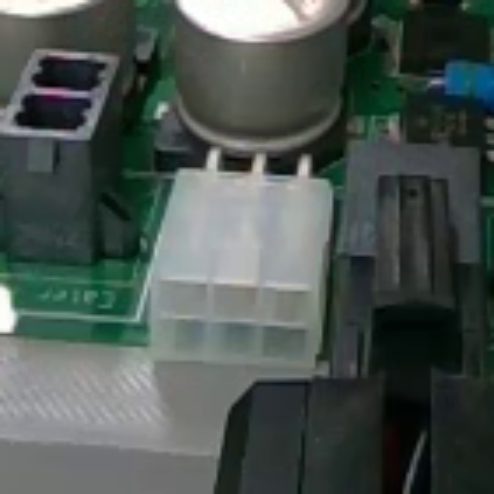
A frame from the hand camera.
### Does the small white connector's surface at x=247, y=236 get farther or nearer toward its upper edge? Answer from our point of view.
farther

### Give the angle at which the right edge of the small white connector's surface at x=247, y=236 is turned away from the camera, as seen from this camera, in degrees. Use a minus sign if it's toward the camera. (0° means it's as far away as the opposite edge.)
-2

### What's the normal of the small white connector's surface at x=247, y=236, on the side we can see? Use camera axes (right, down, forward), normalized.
x=-0.03, y=-0.69, z=-0.72

